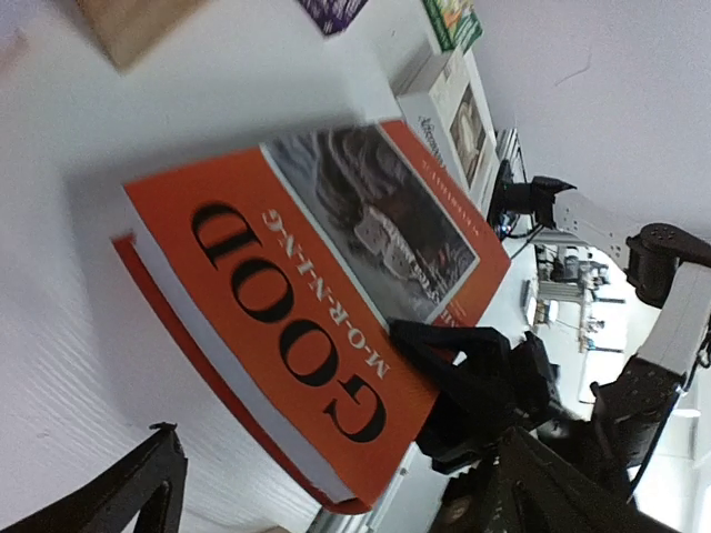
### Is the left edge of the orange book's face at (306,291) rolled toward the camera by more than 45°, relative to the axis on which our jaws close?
no

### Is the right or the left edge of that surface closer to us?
left

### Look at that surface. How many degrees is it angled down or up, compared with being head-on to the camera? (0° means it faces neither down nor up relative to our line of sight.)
up by 25°

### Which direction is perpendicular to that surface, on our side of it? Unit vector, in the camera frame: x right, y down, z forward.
(0.56, -0.43, -0.71)

